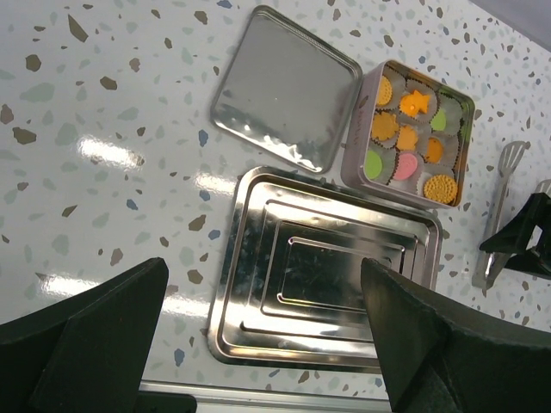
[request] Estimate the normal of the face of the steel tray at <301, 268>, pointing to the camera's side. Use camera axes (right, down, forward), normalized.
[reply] x=0.34, y=-0.04, z=-0.94
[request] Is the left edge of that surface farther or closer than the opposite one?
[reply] Closer
